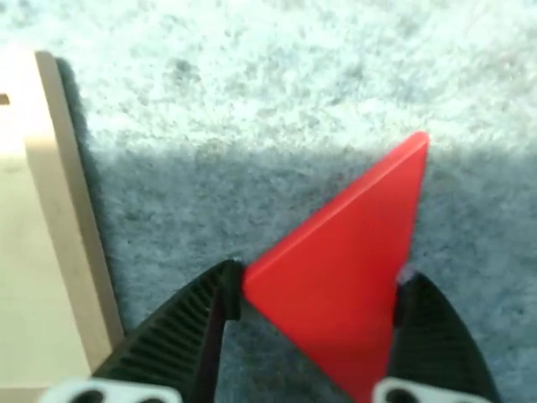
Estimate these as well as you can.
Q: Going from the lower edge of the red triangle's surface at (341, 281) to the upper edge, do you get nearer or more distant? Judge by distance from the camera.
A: Nearer
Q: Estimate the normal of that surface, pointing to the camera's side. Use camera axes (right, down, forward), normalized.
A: x=-0.02, y=0.34, z=-0.94
